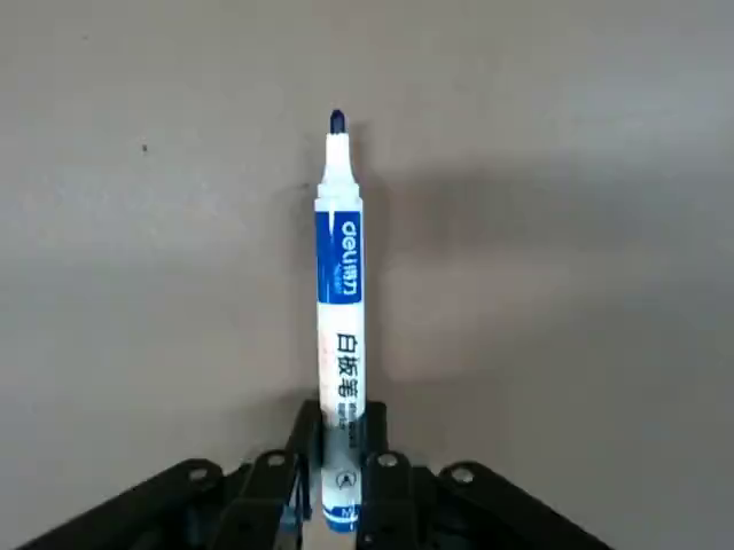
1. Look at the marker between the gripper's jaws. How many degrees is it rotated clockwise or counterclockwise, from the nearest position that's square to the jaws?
0 degrees
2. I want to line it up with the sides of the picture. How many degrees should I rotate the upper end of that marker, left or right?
turn it right by 1 degree
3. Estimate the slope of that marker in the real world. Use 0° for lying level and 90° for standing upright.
2 degrees
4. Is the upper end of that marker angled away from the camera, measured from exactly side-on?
no
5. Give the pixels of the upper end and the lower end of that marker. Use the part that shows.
(338,110) and (343,532)
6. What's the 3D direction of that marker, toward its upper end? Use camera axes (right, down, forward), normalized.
(-0.01, -0.99, -0.11)
